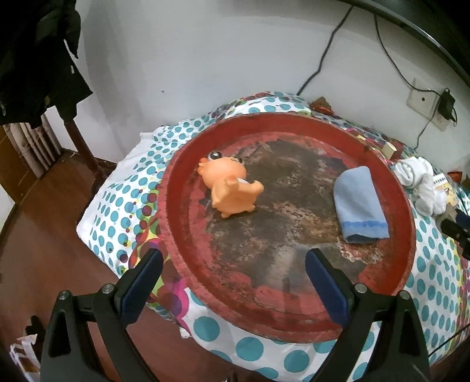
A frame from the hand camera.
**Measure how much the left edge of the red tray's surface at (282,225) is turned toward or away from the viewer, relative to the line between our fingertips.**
2° away from the viewer.

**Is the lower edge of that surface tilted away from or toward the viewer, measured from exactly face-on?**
Toward the viewer.

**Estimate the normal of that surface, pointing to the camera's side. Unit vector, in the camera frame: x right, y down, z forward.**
x=-0.01, y=-0.65, z=-0.76

